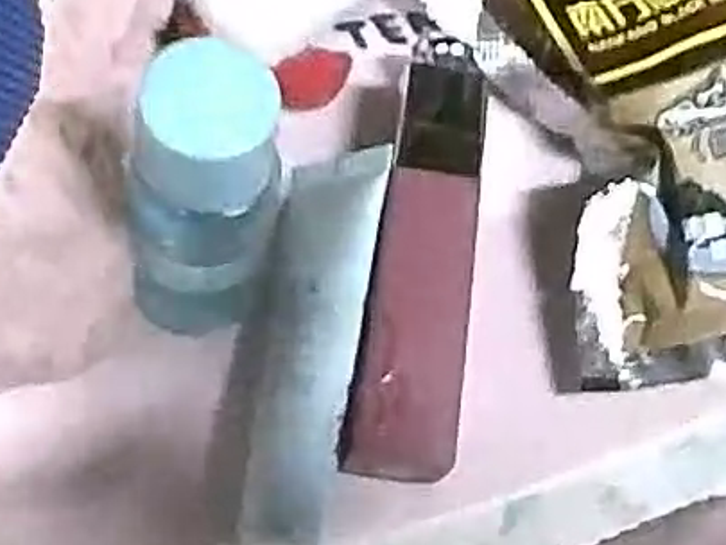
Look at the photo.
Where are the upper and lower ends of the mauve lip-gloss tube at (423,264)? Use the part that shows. (449,45) and (394,481)
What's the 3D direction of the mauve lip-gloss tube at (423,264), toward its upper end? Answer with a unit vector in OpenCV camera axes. [0.14, -0.91, 0.39]
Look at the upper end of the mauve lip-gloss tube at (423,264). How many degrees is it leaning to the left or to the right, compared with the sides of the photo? to the right by 7°
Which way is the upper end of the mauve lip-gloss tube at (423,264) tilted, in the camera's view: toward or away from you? away from me
